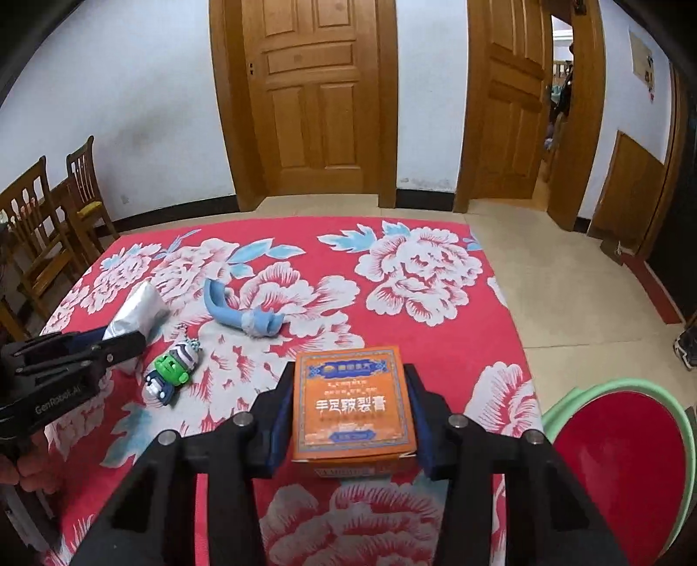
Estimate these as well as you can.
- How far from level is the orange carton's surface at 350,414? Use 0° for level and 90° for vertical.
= 2°
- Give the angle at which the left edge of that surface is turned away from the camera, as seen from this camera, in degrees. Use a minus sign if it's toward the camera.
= 3
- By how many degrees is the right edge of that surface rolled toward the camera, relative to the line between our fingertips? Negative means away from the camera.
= 4
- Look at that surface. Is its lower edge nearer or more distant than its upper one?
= Nearer
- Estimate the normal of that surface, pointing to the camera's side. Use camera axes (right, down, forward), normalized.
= (-0.06, -0.76, -0.64)
